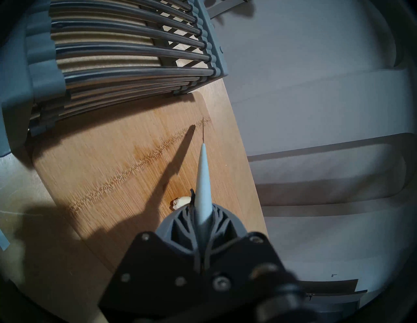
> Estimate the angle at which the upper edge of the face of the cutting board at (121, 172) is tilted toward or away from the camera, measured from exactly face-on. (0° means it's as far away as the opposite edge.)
away from the camera by 4 degrees
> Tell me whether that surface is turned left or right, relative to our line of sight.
right
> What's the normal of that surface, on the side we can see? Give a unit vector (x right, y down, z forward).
(0.84, -0.11, -0.53)
